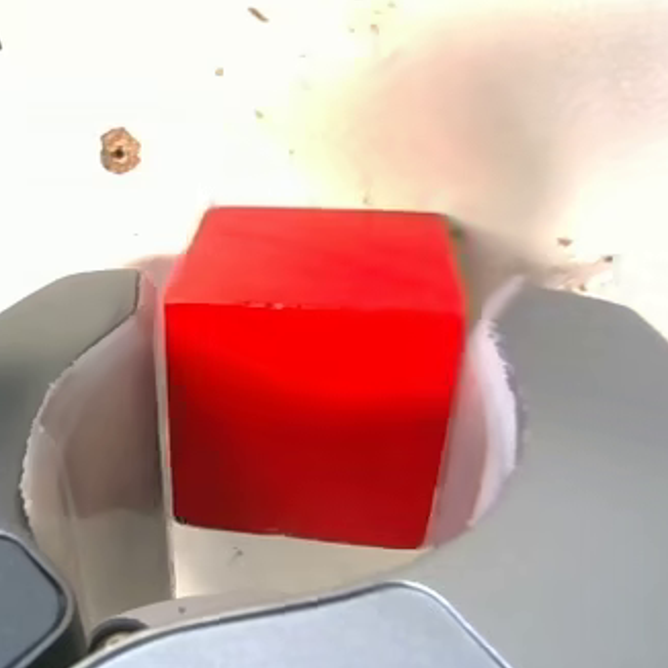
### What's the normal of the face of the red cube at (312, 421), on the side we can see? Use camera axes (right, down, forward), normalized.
x=-0.02, y=0.40, z=-0.91

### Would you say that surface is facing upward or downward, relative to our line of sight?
Downward.

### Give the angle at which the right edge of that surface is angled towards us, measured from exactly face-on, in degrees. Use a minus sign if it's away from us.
3

